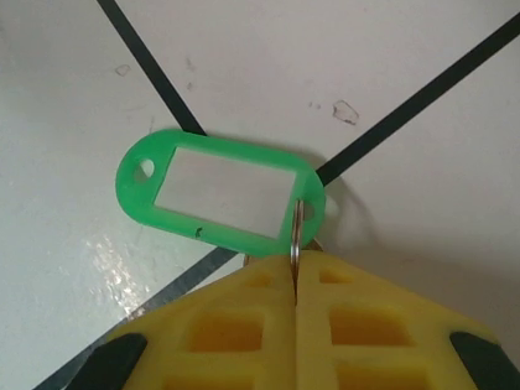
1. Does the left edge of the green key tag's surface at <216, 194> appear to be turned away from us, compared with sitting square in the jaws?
yep
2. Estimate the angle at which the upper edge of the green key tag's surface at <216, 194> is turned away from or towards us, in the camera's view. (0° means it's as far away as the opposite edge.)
6° away
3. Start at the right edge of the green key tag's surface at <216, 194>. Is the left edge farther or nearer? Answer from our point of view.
farther
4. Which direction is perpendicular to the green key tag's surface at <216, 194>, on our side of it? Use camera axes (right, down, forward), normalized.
x=-0.24, y=-0.09, z=-0.97
